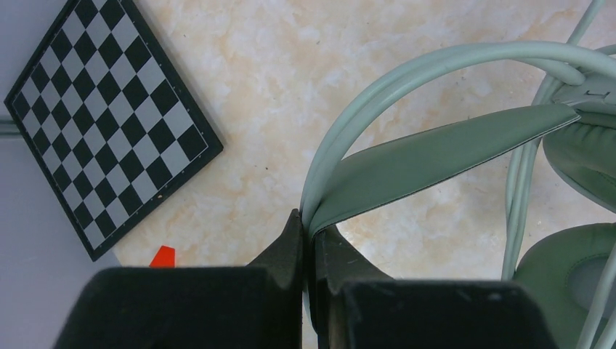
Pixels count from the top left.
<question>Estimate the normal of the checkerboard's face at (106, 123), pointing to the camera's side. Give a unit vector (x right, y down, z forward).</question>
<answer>(-0.36, 0.12, -0.92)</answer>
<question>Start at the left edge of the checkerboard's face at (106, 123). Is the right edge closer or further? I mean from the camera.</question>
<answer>Closer</answer>
